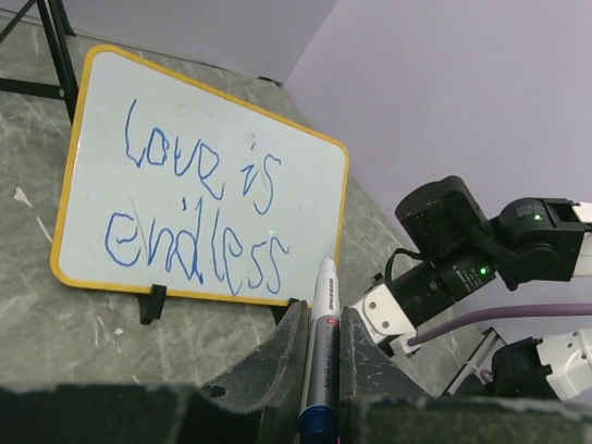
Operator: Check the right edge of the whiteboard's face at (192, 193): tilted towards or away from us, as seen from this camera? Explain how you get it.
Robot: Normal (right, down, forward): x=0.56, y=-0.07, z=-0.83
Result: away
